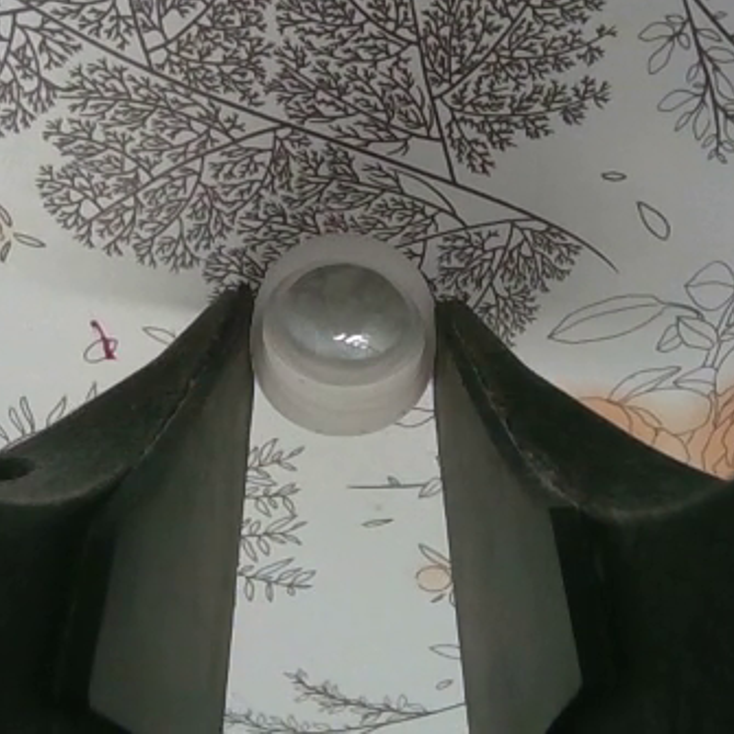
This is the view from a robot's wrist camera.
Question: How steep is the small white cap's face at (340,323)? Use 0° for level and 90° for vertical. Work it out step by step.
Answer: Normal (right, down, forward): [0.04, 0.32, -0.95]
Up: [0.01, 0.59, -0.81]
Result: 18 degrees

